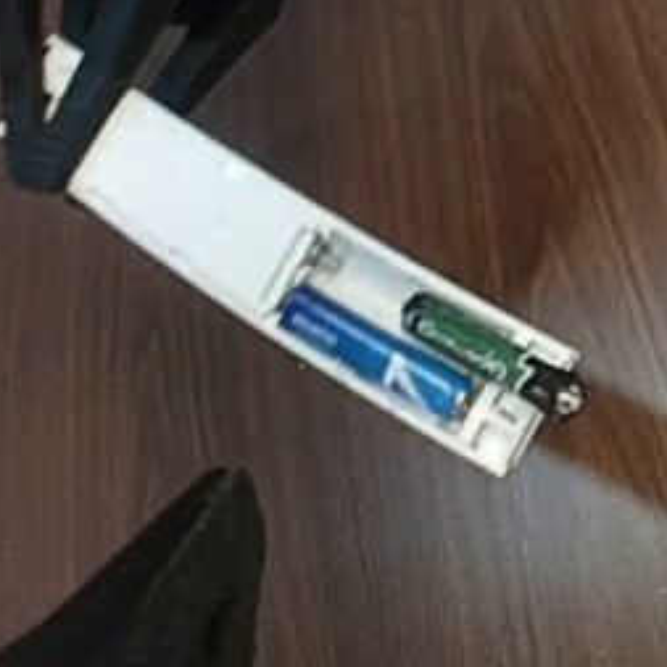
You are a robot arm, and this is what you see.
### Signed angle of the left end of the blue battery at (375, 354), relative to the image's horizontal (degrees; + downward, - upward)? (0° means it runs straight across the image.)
-29

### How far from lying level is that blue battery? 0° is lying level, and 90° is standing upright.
15 deg

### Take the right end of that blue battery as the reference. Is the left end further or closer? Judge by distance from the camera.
Further

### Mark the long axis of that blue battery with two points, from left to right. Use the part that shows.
(284, 301) and (468, 405)

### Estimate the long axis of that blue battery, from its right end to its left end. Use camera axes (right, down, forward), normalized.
x=-0.83, y=-0.48, z=0.29

